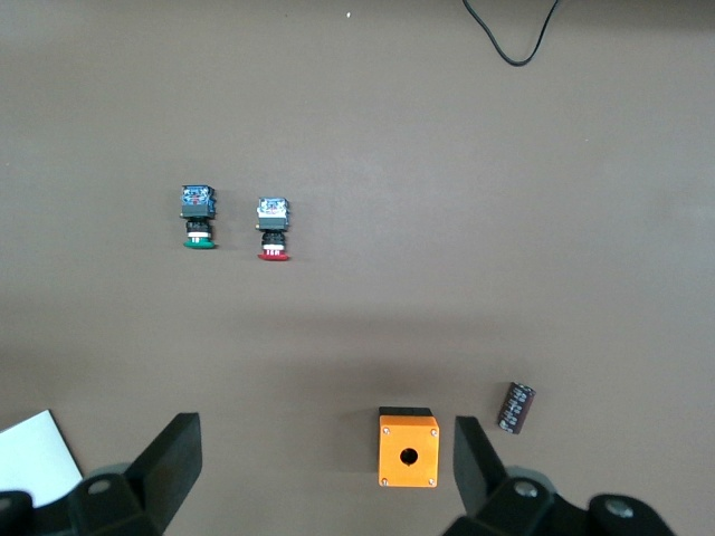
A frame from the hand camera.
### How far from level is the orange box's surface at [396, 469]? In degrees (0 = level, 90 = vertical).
3 degrees.

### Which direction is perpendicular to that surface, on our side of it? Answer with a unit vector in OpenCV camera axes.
(-0.02, 0.01, -1.00)

